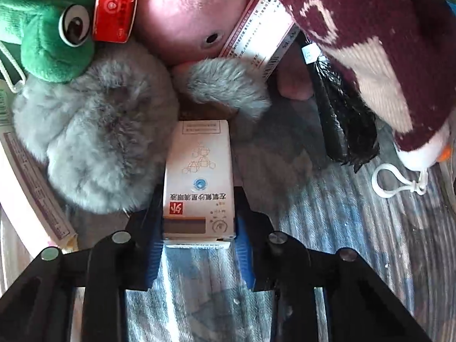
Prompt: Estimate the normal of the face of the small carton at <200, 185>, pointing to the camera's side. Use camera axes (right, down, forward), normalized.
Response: (0.07, -0.38, -0.92)

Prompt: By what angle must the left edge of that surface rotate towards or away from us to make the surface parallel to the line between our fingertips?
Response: turn it 3 deg towards us

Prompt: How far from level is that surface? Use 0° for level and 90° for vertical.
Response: 1 deg

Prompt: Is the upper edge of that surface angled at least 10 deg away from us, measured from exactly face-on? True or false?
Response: true

